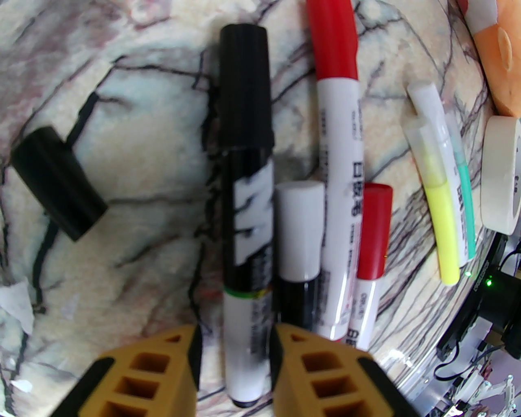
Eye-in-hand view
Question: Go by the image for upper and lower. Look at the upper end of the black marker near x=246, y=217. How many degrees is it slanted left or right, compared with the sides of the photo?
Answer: 0 degrees

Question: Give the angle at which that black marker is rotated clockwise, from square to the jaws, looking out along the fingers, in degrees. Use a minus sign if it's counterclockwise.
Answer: -2

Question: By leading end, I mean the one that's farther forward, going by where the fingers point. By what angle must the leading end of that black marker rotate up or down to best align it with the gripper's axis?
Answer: turn it 72 degrees down

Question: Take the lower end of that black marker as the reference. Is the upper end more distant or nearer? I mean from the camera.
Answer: nearer

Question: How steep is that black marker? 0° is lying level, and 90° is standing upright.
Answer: 2 degrees

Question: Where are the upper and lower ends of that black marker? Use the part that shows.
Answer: x=243, y=24 and x=246, y=407

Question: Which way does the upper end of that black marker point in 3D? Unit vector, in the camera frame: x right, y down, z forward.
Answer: [0.00, -0.98, -0.18]

